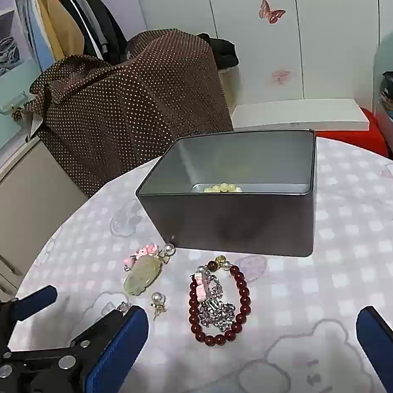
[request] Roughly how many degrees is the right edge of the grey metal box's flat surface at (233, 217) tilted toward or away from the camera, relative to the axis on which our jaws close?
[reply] Toward by 12 deg.
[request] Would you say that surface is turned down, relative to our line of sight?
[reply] Yes.
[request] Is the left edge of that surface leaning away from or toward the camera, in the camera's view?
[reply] Away.
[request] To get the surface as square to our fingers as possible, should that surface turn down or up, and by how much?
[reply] Turn it up by 37 deg.
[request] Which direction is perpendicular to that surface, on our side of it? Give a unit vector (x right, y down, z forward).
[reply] x=-0.35, y=0.67, z=-0.66
